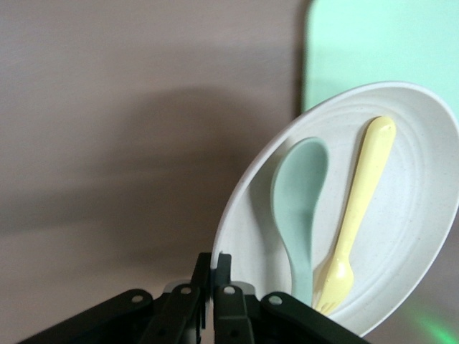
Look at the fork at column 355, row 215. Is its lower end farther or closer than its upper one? Farther.
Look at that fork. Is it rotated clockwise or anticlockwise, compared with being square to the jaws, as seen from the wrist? Clockwise.
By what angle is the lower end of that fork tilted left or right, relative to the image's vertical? 16 deg left.
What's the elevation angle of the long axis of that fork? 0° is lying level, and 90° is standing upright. 6 deg.
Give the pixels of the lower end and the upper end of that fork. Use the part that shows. column 326, row 315 and column 383, row 115
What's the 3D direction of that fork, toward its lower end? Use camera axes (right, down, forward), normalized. (-0.18, 0.97, 0.18)
